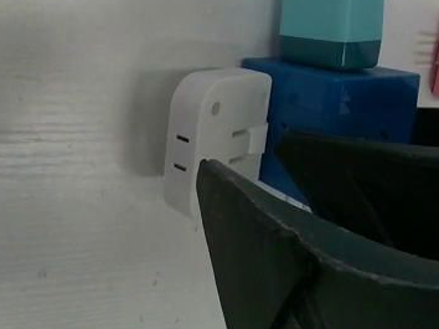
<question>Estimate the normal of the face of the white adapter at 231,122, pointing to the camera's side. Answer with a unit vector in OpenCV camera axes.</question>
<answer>x=0.73, y=0.27, z=-0.62</answer>
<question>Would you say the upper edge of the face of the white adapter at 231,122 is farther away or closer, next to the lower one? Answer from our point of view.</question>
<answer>closer</answer>
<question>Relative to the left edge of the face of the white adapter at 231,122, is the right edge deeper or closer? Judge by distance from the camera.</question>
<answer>deeper</answer>
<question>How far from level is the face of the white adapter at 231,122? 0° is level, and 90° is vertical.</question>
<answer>11°</answer>
